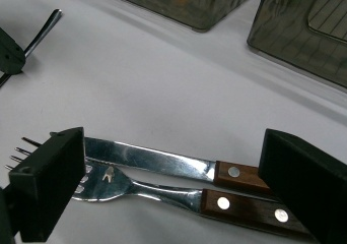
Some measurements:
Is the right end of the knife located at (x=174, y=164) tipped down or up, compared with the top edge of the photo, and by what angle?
11 degrees down
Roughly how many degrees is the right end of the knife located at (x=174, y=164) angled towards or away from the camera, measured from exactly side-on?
8 degrees towards
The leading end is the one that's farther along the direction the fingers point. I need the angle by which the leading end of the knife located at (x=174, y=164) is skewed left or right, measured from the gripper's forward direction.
73 degrees left
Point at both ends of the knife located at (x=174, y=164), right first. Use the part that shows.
(x=275, y=184) and (x=83, y=146)
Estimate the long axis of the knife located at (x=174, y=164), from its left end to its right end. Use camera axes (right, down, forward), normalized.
x=0.98, y=0.15, z=-0.15
